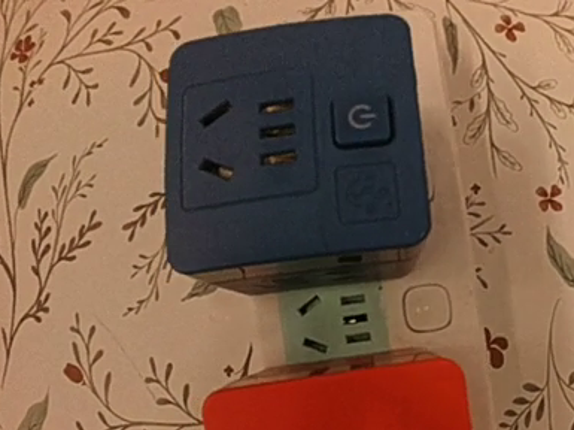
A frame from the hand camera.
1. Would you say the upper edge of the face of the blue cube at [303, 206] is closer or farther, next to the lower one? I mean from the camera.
Farther
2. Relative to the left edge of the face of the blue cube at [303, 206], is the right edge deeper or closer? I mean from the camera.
Closer
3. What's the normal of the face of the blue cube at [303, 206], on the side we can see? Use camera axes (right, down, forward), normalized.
[-0.17, -0.21, -0.96]
